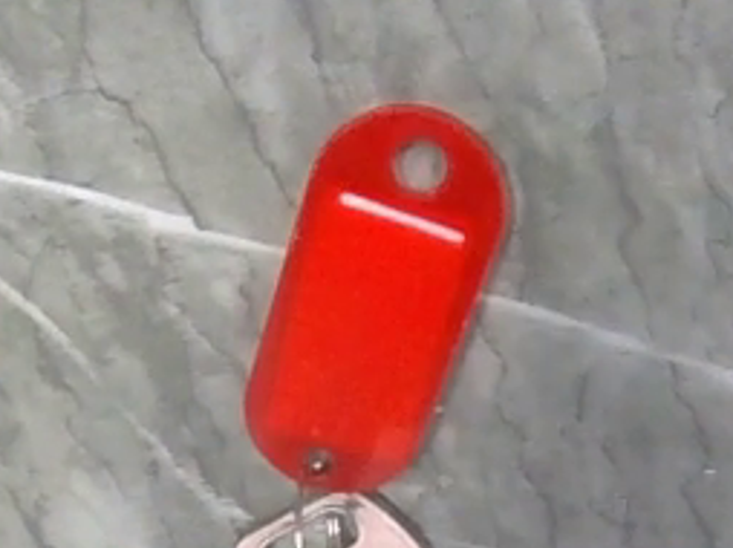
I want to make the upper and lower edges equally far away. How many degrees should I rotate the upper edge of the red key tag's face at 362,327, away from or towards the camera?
Turn it 26° away from the camera
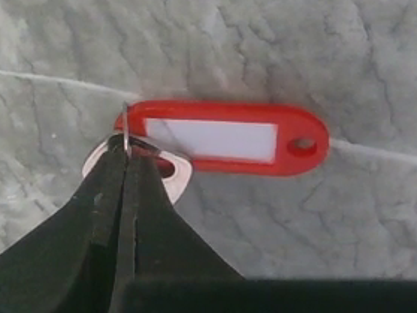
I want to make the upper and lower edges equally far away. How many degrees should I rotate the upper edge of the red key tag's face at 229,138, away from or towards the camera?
Turn it 31° away from the camera
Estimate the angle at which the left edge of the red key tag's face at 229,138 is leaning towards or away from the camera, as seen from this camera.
6° away from the camera
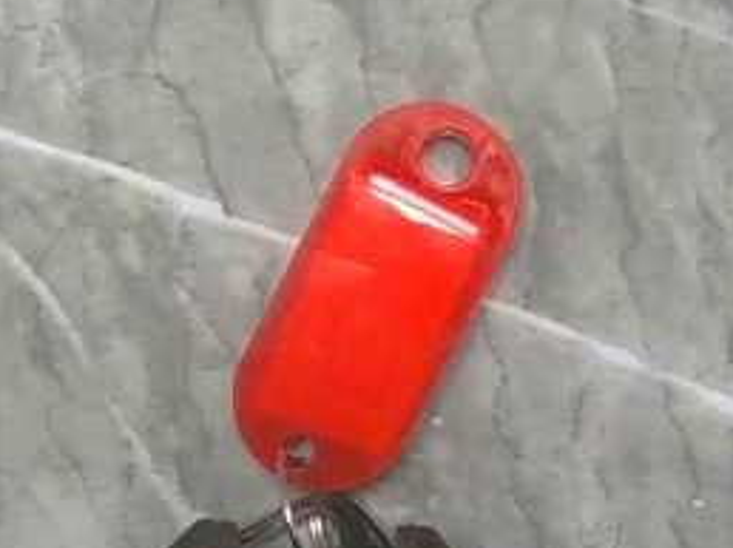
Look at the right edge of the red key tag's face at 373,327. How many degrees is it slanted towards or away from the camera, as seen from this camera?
3° towards the camera
